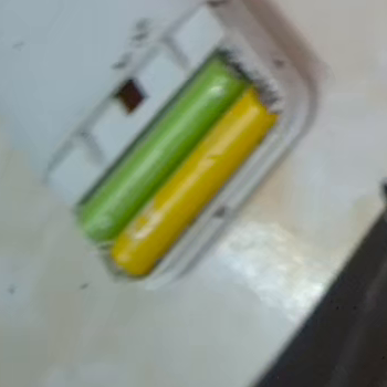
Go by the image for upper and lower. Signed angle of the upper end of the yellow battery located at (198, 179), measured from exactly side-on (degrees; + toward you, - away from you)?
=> 28
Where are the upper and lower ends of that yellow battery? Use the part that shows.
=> (267, 101) and (119, 268)
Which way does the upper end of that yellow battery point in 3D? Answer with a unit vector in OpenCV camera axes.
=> [0.59, -0.65, -0.48]
